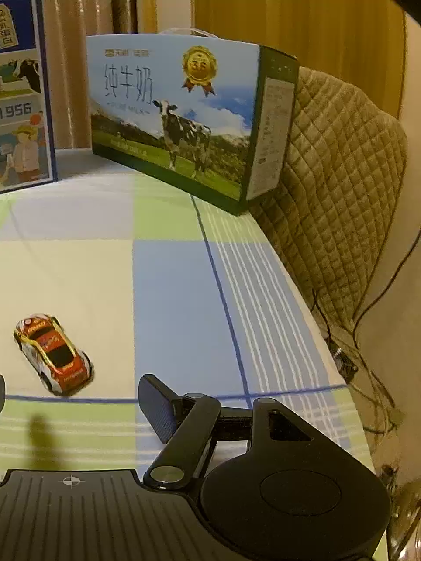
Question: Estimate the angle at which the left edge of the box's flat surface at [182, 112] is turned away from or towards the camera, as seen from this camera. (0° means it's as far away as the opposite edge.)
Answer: Away by 37°.

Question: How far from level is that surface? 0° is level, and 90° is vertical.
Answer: 89°.

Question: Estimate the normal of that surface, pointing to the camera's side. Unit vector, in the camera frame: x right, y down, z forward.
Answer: (-0.58, 0.40, -0.71)

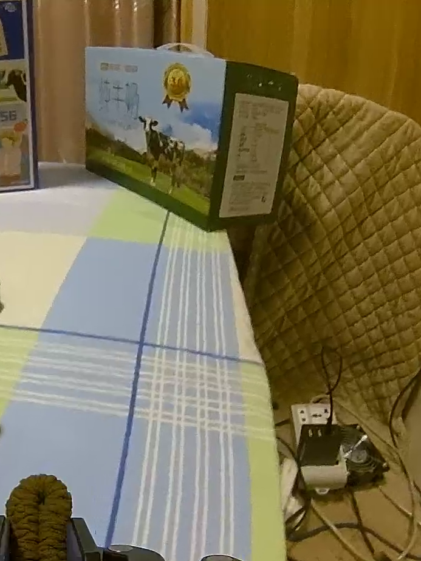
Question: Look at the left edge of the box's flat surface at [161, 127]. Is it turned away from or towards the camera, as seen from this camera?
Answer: Away.

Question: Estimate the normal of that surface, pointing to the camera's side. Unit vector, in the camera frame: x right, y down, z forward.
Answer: (-0.72, 0.18, -0.67)

